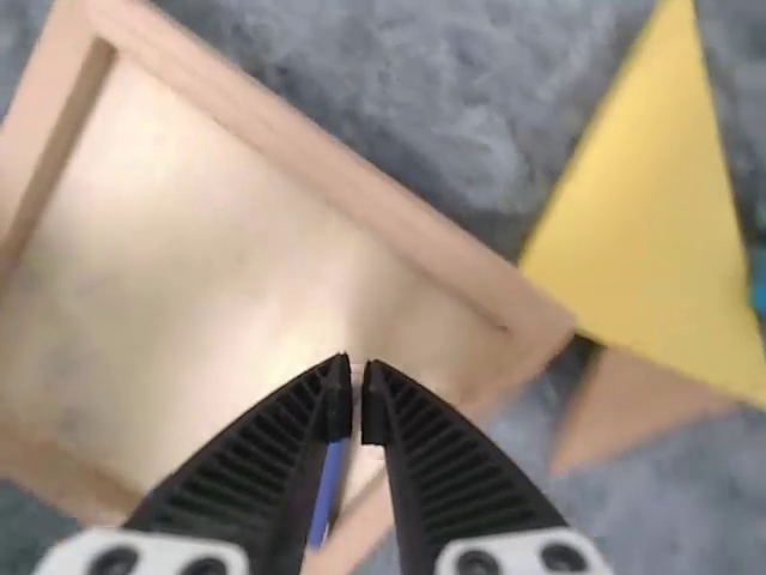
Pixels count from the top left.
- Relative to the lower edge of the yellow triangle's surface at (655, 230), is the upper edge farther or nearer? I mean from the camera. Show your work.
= Normal (right, down, forward): (-0.09, 0.31, -0.95)
Result: nearer
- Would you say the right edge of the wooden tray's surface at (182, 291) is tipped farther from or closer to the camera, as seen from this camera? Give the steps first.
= Normal (right, down, forward): (-0.09, 0.31, -0.95)
Result: closer
